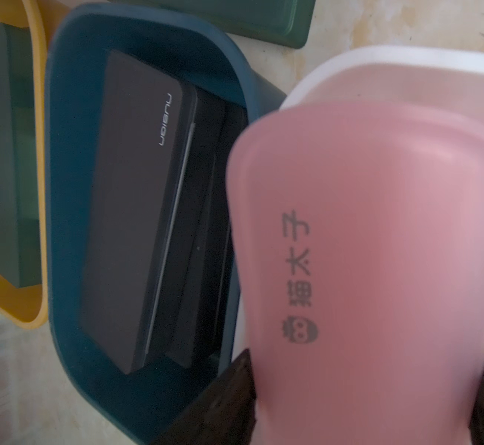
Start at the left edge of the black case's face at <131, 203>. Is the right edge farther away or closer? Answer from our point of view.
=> Closer
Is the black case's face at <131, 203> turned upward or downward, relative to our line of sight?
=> Downward
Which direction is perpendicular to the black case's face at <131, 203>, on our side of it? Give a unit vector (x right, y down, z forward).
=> (-0.70, 0.13, -0.70)
